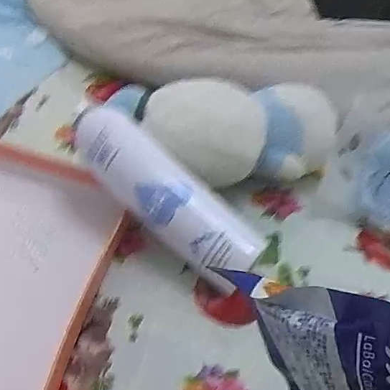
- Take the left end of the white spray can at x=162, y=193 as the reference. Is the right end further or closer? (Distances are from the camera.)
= Closer.
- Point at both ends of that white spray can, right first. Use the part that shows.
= x=247, y=271 and x=83, y=112
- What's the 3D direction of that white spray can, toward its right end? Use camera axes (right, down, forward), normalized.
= x=0.73, y=0.64, z=-0.23
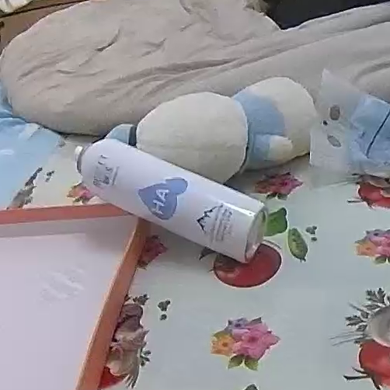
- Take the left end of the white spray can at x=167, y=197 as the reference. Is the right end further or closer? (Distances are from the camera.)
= Closer.
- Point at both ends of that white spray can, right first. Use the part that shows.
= x=261, y=240 and x=76, y=152
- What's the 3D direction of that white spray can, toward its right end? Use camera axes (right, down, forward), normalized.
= x=0.85, y=0.37, z=-0.38
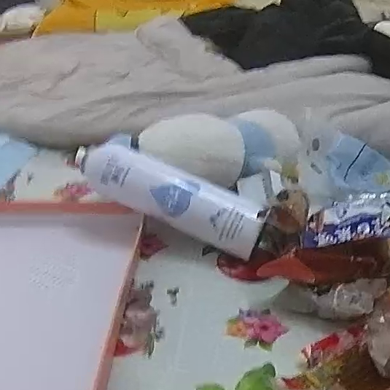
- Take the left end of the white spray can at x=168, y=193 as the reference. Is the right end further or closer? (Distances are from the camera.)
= Closer.
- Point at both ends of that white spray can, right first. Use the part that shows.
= x=258, y=238 and x=78, y=150
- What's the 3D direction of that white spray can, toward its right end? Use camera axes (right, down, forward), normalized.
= x=0.87, y=0.43, z=-0.25
